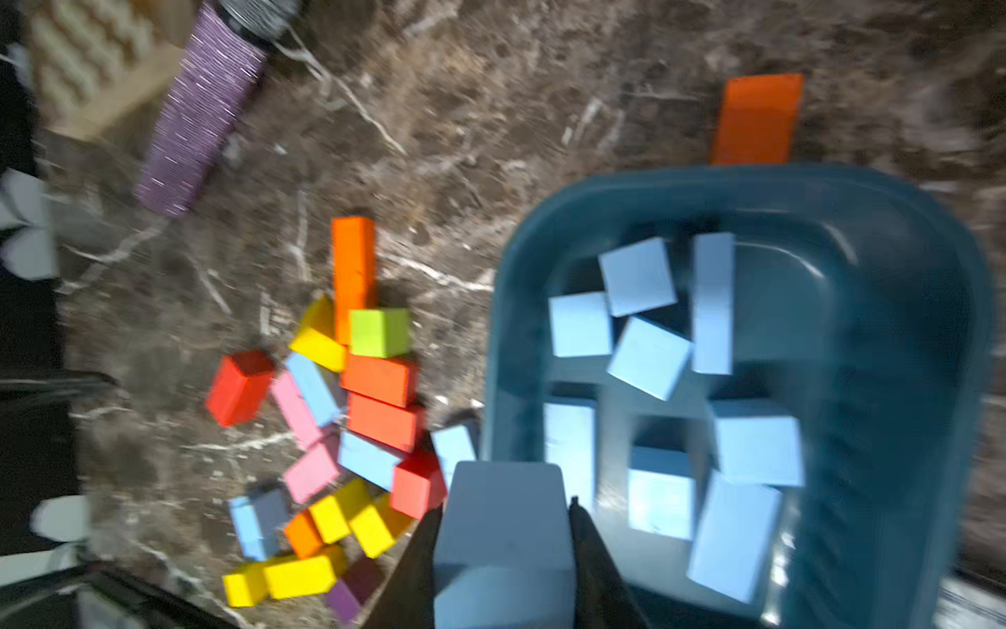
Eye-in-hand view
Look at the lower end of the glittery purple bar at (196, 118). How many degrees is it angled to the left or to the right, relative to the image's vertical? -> left by 24 degrees
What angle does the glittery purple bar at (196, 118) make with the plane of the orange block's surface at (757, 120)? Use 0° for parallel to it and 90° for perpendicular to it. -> 3 degrees
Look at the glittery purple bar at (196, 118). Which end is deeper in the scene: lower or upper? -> lower
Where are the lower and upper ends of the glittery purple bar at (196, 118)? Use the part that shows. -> (155, 210) and (239, 24)
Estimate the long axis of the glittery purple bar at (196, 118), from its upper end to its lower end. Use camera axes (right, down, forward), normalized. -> x=-0.74, y=0.55, z=0.39
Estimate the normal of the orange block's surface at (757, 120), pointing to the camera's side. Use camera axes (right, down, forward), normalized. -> x=-0.37, y=0.08, z=-0.93
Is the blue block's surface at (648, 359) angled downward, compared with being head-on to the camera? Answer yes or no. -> yes
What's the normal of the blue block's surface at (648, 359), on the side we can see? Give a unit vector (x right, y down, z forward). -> x=-0.36, y=0.08, z=-0.93
